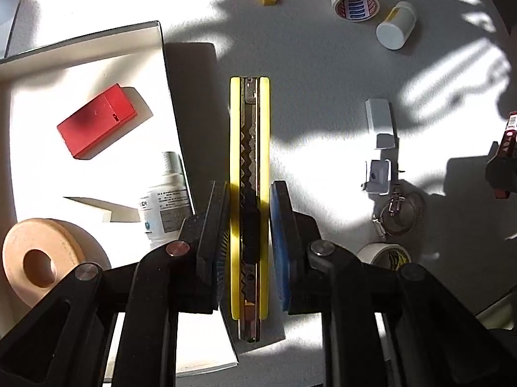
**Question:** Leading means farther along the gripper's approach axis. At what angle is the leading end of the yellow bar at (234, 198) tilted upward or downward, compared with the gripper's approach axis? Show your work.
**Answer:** Ends: upper (235, 77); lower (235, 319)
Axis, lower to upper (right, down, forward): (0.00, -1.00, -0.09)
Fingers: (-0.04, -0.50, 0.86)
Result: upward by 65°

